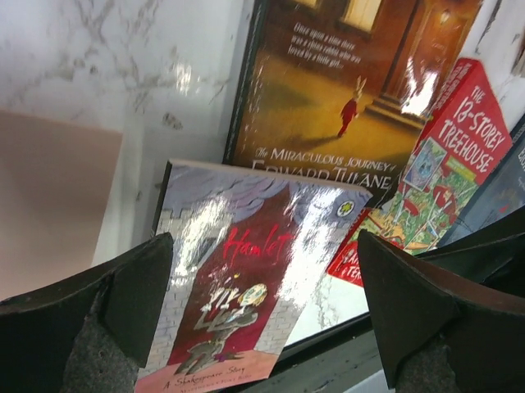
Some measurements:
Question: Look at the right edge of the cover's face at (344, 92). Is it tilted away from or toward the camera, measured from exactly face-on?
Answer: Away.

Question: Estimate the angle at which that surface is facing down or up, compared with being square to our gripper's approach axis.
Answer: Up by 20°.

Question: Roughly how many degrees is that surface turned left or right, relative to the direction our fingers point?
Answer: Right by 24°.

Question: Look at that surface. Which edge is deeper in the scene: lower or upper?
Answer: Lower.

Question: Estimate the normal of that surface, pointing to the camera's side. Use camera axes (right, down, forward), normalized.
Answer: [0.38, 0.46, -0.81]

